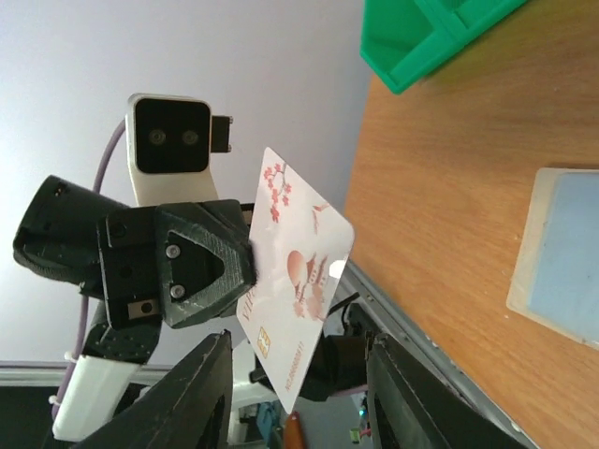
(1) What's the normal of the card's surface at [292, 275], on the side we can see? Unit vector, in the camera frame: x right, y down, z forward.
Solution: [-0.84, 0.10, -0.53]
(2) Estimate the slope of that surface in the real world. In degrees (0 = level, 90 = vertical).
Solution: 21 degrees
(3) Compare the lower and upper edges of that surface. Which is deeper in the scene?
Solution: the lower edge
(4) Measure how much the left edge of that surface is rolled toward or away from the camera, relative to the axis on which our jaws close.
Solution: away from the camera by 57 degrees
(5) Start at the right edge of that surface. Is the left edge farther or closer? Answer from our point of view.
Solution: farther
